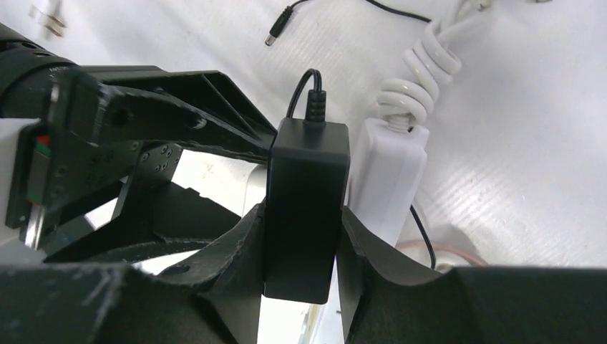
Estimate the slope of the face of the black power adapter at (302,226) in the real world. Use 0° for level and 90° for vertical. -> 18 deg
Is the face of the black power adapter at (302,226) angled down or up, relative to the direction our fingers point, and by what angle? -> up by 32 deg
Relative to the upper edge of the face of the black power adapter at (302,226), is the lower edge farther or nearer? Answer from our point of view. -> farther
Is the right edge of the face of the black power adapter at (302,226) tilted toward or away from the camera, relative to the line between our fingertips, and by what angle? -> toward the camera by 3 deg
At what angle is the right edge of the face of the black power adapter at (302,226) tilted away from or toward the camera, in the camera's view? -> toward the camera by 4 deg
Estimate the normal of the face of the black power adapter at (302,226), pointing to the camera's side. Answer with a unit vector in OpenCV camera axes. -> x=-0.06, y=0.32, z=-0.95
